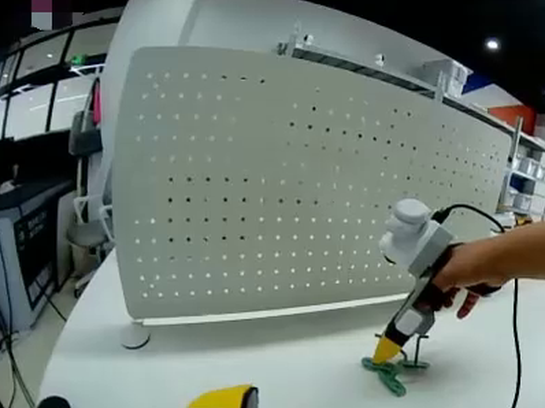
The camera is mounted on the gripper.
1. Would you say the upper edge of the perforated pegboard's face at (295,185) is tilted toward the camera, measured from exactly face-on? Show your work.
Normal (right, down, forward): x=0.18, y=0.21, z=-0.96
Result: yes
